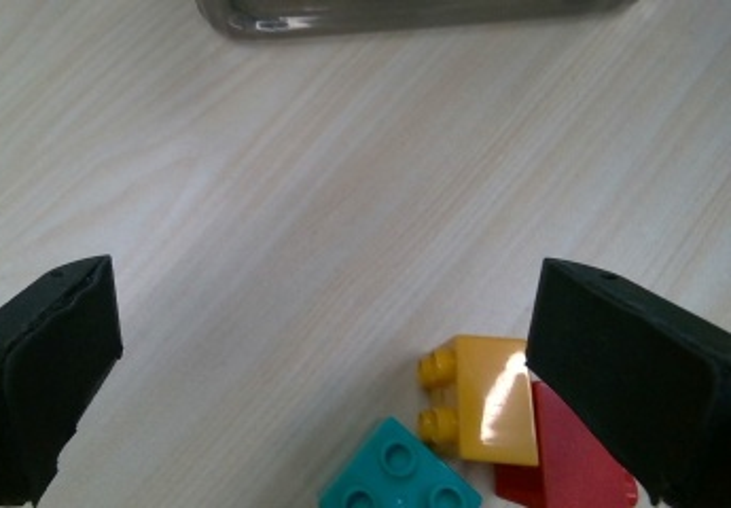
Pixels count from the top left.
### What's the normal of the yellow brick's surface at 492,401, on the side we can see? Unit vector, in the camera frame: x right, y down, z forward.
[0.12, -0.33, -0.94]

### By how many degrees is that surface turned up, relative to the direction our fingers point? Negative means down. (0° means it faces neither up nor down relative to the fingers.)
37

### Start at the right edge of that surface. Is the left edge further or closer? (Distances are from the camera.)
Closer.

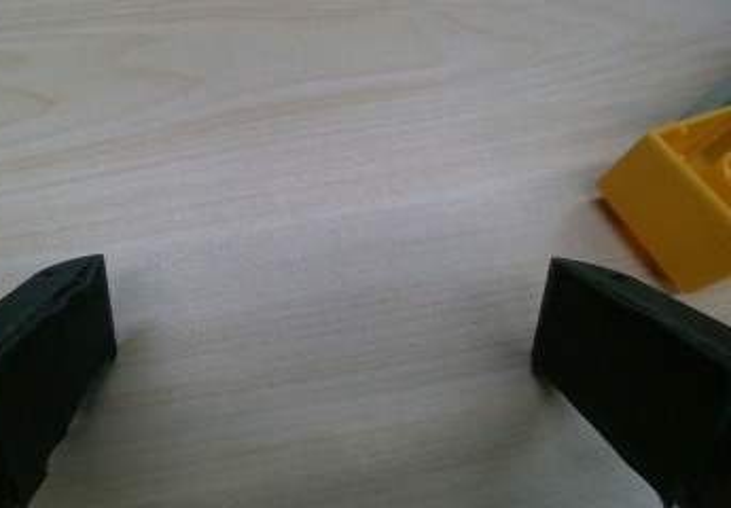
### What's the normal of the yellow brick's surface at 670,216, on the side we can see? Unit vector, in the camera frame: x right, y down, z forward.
[-0.89, 0.26, -0.38]

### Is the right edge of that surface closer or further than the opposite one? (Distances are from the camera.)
Closer.

